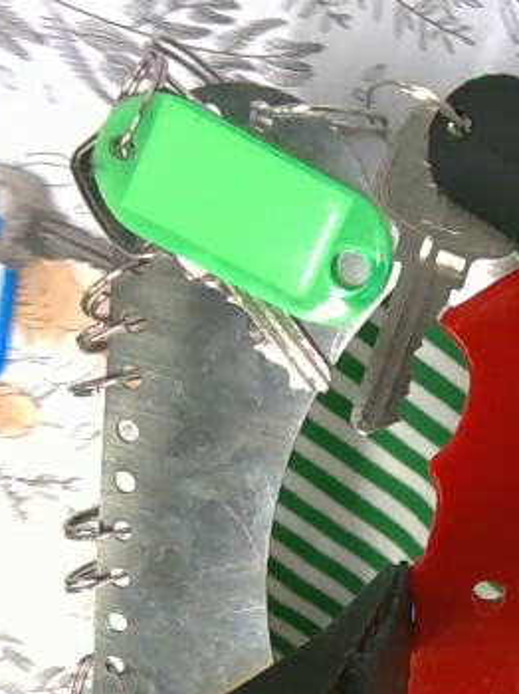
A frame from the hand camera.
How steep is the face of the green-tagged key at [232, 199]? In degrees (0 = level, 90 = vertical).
14°
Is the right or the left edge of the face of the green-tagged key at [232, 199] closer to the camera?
right
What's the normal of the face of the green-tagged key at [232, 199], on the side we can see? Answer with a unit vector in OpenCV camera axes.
(-0.28, 0.11, -0.95)
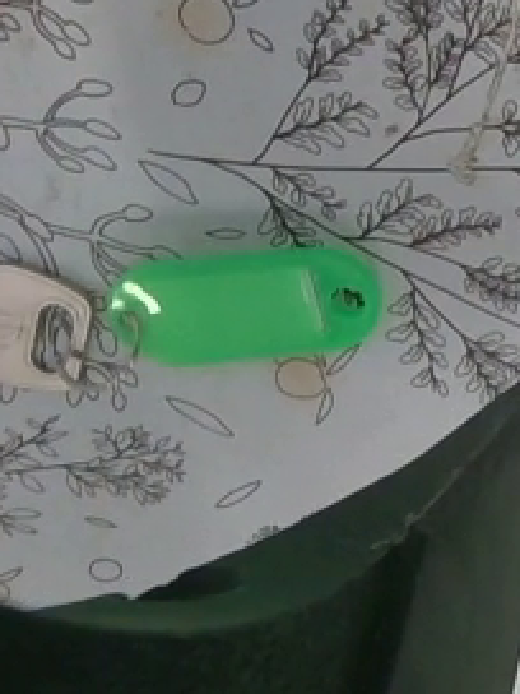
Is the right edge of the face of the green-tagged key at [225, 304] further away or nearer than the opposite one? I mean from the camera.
nearer
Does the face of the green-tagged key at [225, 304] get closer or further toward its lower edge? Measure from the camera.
further
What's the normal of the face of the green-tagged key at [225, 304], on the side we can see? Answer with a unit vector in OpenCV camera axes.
(-0.25, 0.45, -0.86)
